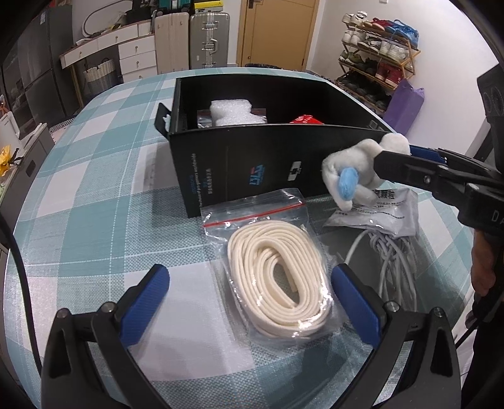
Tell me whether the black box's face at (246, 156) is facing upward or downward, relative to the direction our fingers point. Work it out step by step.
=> Normal (right, down, forward): x=0.29, y=0.77, z=-0.56
Fingers: x=-0.02, y=-0.24, z=0.97
Result: Down.
